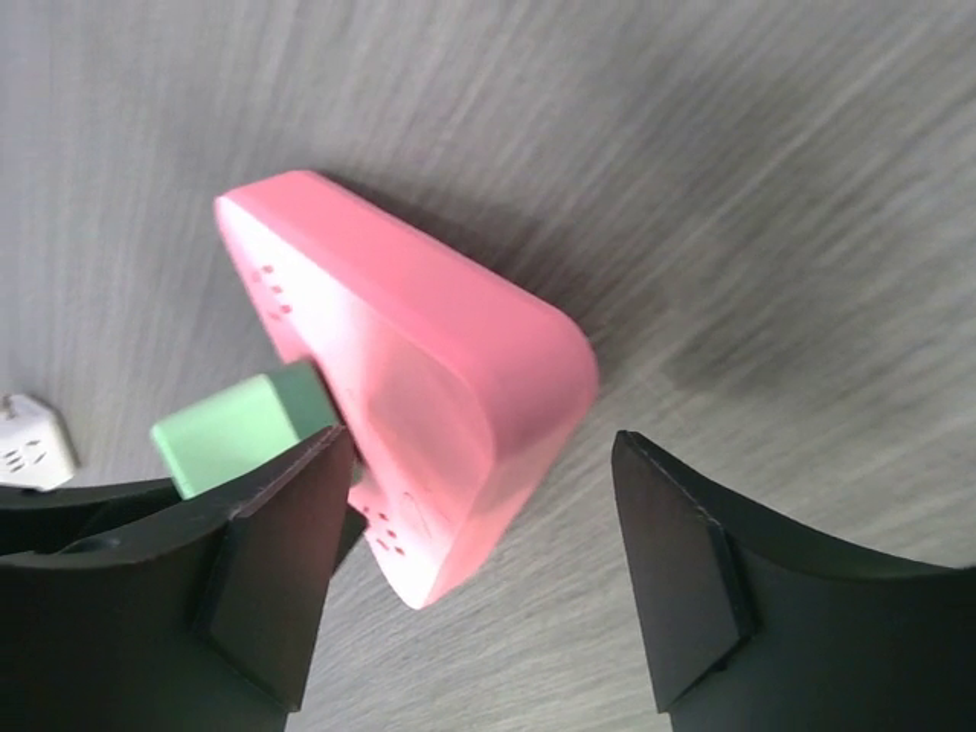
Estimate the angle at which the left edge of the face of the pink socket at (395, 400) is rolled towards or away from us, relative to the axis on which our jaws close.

46° away.

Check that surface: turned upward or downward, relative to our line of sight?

Down.

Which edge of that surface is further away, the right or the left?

Left.

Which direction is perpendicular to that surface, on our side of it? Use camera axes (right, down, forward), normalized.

x=-0.73, y=0.39, z=-0.57

